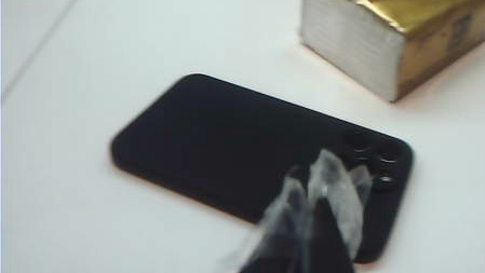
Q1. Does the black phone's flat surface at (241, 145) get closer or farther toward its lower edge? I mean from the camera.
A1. closer

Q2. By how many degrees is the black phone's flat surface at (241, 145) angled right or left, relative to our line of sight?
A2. left by 4 deg

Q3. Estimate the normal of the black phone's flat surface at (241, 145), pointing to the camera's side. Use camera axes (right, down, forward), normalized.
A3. (-0.05, -0.68, -0.73)

